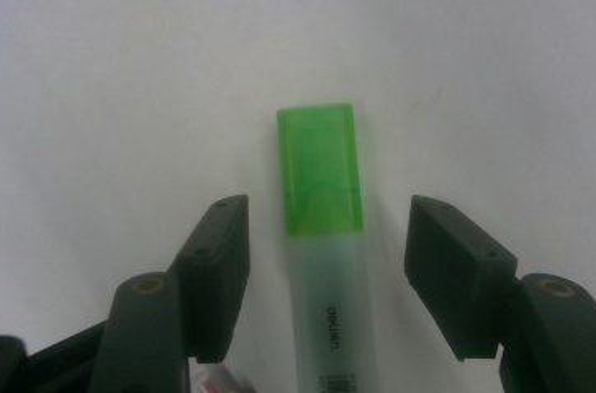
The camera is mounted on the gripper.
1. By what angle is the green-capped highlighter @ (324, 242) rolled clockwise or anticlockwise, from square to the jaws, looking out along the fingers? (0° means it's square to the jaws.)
5 degrees anticlockwise
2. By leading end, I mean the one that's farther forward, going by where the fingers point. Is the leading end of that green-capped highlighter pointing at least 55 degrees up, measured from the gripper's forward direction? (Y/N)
Y
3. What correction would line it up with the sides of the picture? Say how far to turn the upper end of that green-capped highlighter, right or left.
turn it 5 degrees right
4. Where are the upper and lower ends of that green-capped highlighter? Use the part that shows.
(313, 106) and (336, 392)
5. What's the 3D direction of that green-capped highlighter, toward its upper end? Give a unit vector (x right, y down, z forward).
(-0.08, -1.00, 0.03)
